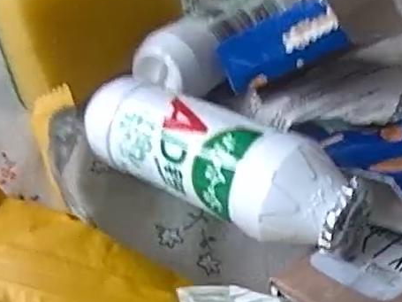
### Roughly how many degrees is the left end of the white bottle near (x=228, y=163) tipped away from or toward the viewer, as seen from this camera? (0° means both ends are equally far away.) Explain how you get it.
Ends: left (x=89, y=100); right (x=366, y=231)
Axis, right to left (right, down, forward): (-0.76, -0.37, 0.54)
Result: Away by 32°.

